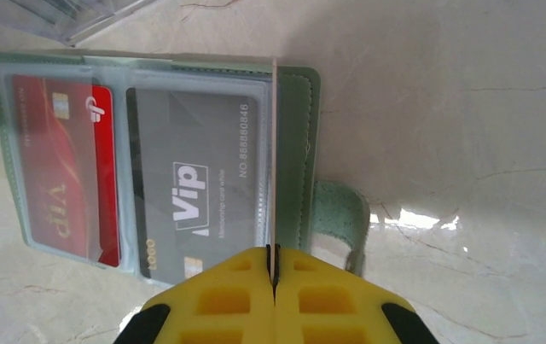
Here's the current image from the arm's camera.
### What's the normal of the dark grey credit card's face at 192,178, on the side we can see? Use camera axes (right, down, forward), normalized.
x=-0.29, y=0.33, z=-0.90

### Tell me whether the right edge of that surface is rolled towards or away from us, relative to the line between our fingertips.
Towards us.

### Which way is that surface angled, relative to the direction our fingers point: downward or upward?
Upward.

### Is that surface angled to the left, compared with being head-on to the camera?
Yes.

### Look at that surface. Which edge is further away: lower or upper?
The lower edge.

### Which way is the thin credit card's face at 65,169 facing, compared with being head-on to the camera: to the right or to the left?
To the left.

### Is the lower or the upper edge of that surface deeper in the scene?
The lower edge.

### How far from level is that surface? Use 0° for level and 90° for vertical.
1°.

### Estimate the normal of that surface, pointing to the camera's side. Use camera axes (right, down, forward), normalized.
x=-0.31, y=0.33, z=-0.89

